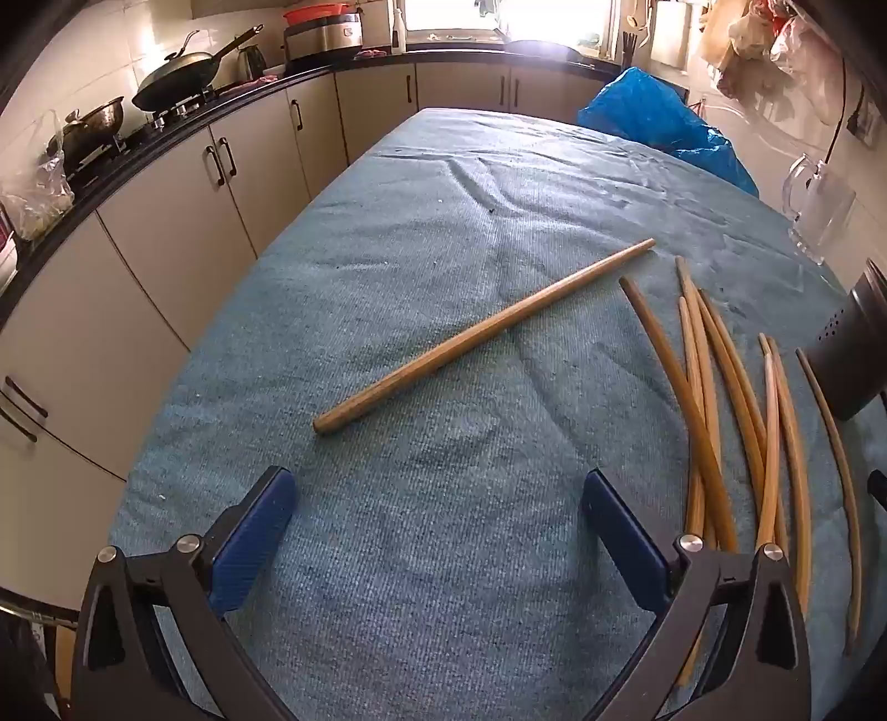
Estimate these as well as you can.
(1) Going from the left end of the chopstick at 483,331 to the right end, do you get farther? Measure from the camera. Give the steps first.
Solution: Ends: right 653,238; left 313,428
Axis, left to right (right, down, forward): (0.81, -0.46, 0.37)
Result: Yes.
